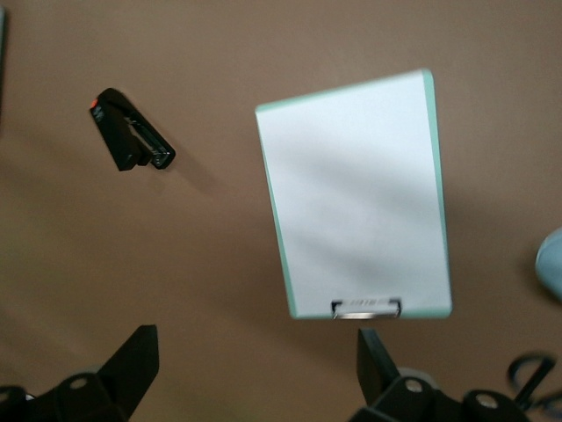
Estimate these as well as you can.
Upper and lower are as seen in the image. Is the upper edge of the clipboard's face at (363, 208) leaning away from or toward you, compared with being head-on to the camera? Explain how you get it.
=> Normal (right, down, forward): (-0.28, 0.20, -0.94)
Result: Toward
